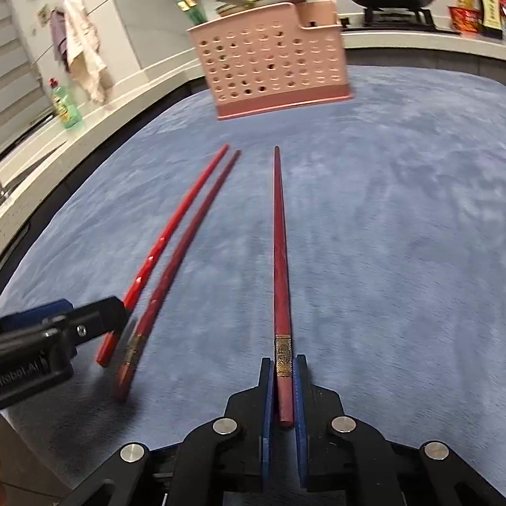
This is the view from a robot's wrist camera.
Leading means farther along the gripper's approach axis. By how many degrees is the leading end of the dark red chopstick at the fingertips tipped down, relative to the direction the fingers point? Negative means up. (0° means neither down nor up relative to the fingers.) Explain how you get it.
Ends: upper (x=277, y=146); lower (x=285, y=426)
Axis, lower to upper (right, down, forward): [0.04, -0.69, 0.72]
Fingers: [0.10, -0.12, 0.99]
Result: -37

